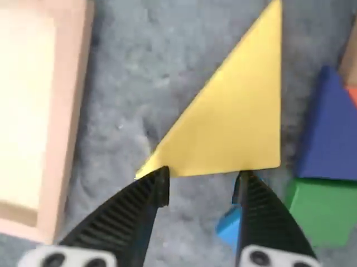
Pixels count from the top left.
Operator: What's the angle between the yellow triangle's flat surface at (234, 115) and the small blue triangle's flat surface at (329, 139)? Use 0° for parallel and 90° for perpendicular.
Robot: 4°.
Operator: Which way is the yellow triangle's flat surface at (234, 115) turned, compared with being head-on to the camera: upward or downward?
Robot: Down.
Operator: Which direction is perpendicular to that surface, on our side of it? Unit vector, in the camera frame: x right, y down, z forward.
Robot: x=-0.04, y=0.40, z=-0.92
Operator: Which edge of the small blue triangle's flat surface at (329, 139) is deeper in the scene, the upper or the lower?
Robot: Lower.
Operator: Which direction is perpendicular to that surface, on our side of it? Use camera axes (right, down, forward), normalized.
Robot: x=-0.09, y=0.36, z=-0.93
